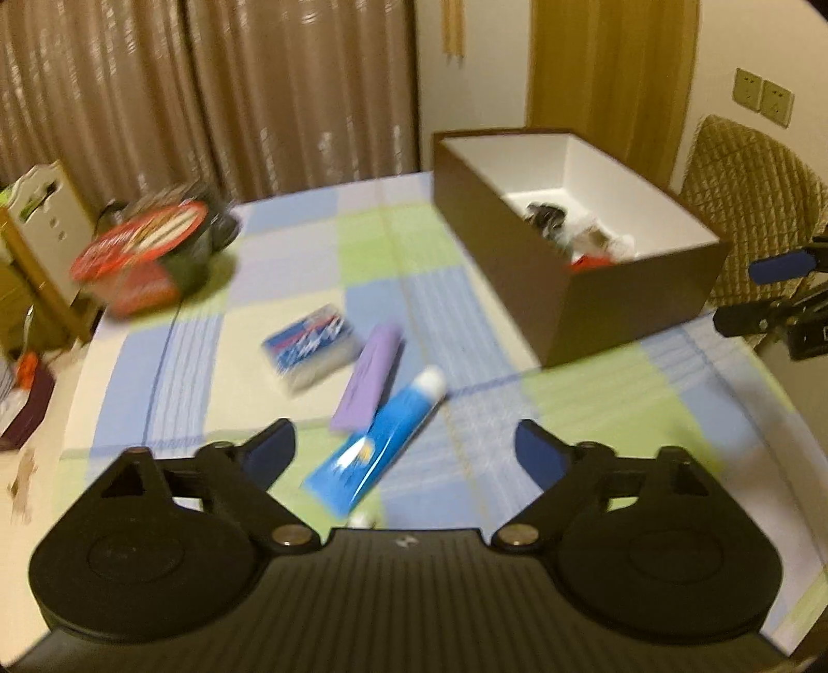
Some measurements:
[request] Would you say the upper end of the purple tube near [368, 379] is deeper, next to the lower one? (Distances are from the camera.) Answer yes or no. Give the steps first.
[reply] Ends: upper [390, 321]; lower [347, 436]
Axis, lower to upper (right, down, forward): (0.26, -0.78, 0.58)
Result: yes
